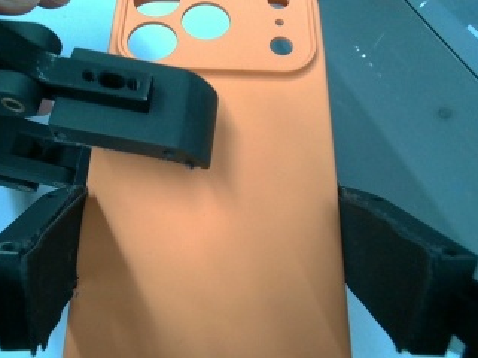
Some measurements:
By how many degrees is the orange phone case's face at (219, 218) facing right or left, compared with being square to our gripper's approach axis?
2° left.
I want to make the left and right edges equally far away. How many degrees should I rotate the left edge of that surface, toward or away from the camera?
Turn it 6° away from the camera.
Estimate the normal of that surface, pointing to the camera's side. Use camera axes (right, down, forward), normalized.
x=0.16, y=-0.25, z=-0.96
